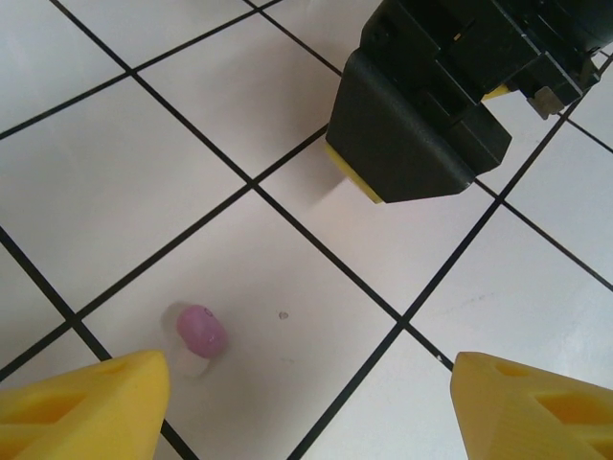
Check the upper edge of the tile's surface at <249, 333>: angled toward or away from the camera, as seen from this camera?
Away
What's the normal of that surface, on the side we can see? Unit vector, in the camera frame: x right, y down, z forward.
[0.17, -0.44, -0.88]
